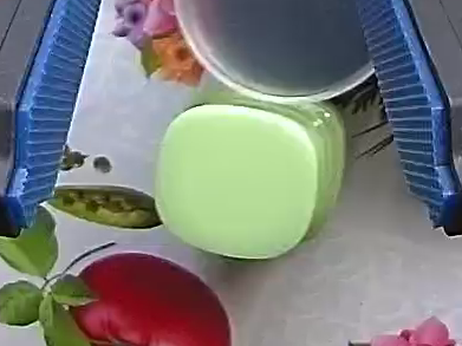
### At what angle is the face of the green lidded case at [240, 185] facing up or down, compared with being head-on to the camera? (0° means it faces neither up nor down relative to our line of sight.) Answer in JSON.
{"direction": "down", "degrees": 12}

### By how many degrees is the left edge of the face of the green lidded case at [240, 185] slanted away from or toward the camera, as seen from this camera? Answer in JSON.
{"direction": "away", "degrees": 15}

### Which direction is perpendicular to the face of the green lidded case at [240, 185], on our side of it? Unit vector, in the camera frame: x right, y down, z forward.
x=-0.26, y=0.18, z=-0.95

